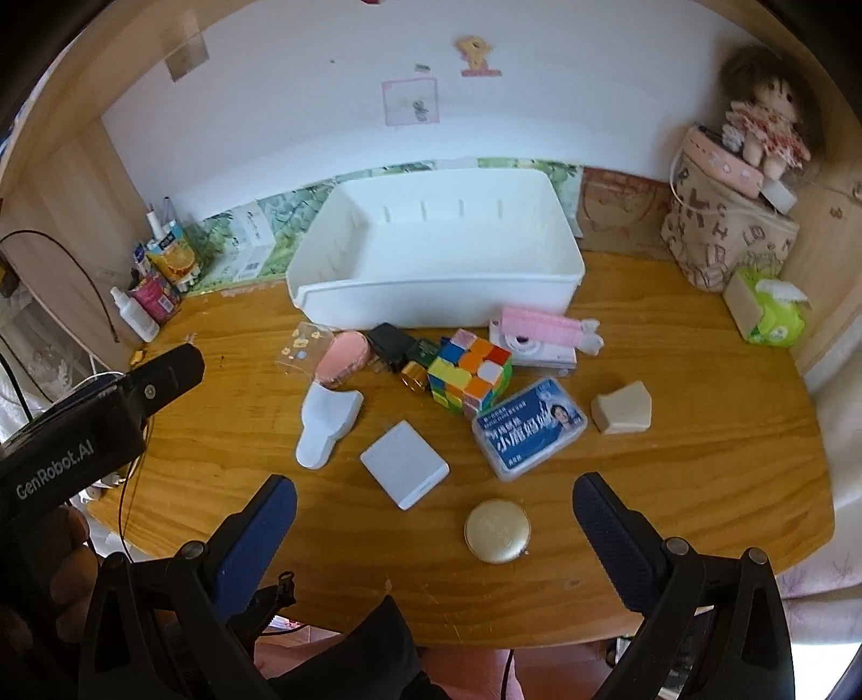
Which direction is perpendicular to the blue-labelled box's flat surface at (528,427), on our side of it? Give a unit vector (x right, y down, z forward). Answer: [-0.12, -0.57, -0.81]
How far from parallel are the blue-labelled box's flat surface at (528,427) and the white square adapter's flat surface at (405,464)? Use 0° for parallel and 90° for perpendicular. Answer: 1°
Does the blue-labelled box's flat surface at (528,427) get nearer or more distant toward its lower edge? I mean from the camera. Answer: nearer
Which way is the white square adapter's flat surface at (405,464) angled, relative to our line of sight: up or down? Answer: up
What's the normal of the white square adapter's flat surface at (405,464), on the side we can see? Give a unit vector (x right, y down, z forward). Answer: [-0.12, -0.56, -0.82]
